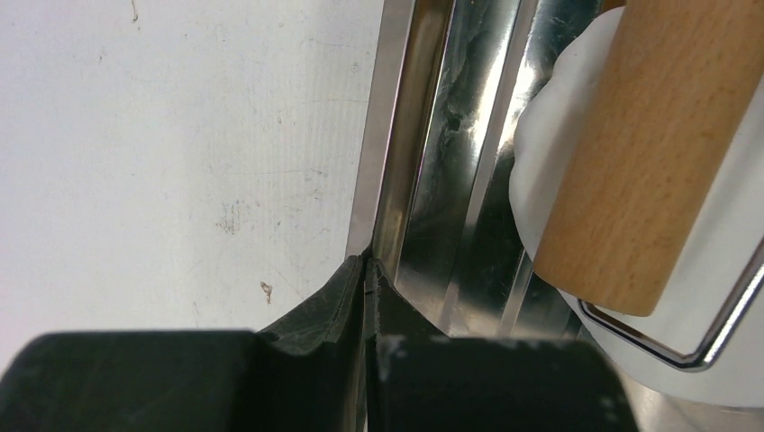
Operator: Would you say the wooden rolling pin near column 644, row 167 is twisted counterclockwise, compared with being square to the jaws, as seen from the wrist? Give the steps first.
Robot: Ends: upper column 713, row 0; lower column 590, row 302
Axis, lower to upper (right, down, forward): x=0.19, y=-0.94, z=-0.30
Fingers: x=0.01, y=-0.77, z=0.64
Result: Nope
